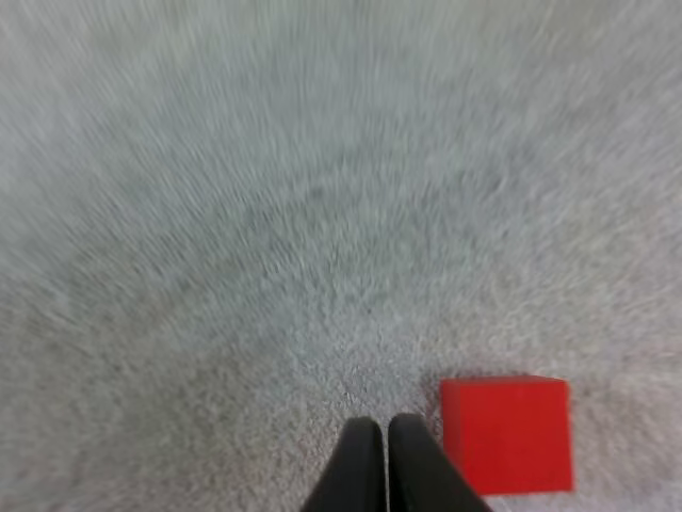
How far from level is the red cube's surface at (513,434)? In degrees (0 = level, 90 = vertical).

1°

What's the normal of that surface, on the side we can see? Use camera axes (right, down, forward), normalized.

(0.00, -0.10, -1.00)

